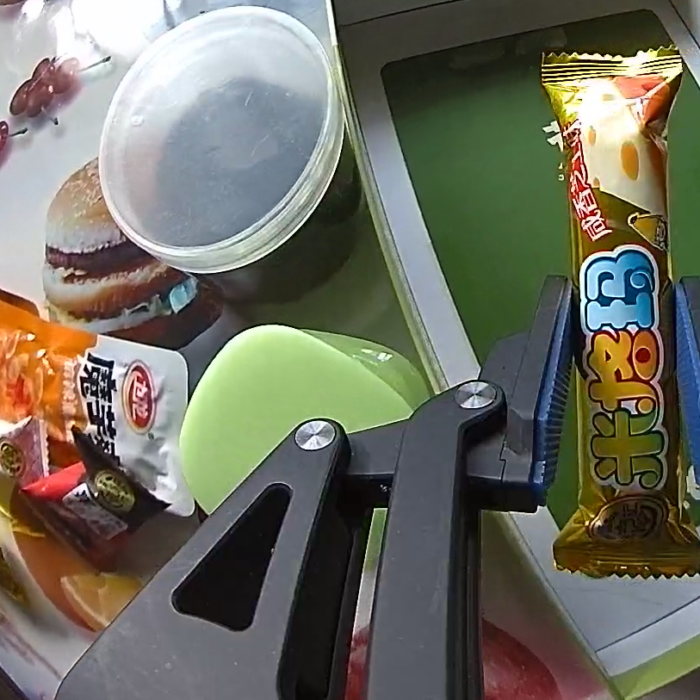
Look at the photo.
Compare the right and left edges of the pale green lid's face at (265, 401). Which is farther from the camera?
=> the left edge
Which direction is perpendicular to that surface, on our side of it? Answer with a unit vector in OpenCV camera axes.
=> [-0.09, -0.01, -1.00]
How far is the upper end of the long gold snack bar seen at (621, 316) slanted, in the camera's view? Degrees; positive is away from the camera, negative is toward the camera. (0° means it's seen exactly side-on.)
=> 0
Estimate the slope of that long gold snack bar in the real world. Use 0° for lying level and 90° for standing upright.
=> 9 degrees
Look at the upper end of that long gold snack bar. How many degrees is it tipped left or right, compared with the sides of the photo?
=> left by 3 degrees
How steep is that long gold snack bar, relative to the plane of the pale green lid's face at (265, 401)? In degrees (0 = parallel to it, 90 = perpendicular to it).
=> 4 degrees
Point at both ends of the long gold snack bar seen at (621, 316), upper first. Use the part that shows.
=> (609, 47) and (634, 580)
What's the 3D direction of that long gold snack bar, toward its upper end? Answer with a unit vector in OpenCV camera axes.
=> [0.02, -1.00, -0.06]
